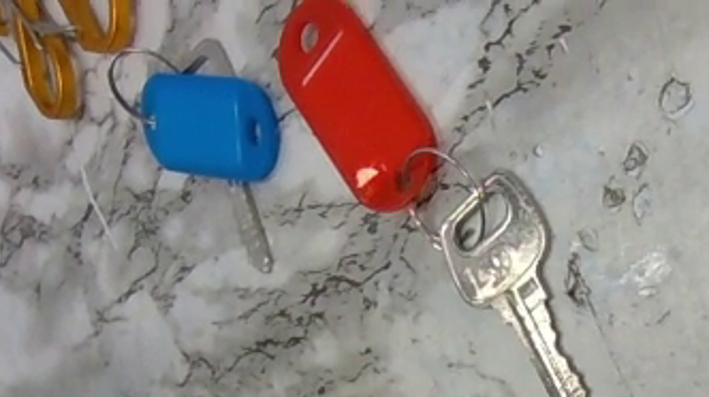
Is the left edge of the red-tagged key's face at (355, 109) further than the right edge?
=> yes
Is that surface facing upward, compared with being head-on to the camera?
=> yes
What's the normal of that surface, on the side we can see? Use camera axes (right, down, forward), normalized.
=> (-0.71, -0.14, -0.69)
